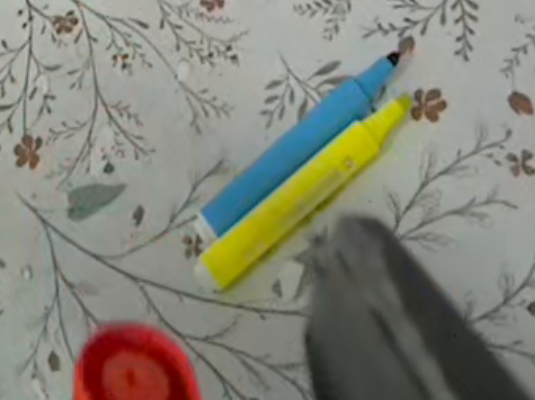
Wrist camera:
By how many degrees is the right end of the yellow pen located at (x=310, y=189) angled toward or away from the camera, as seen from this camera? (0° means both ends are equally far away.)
Away by 8 deg.

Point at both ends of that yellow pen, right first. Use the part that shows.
(x=410, y=101) and (x=209, y=277)

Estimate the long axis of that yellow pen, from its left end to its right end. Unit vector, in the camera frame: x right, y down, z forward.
[0.79, -0.61, 0.10]

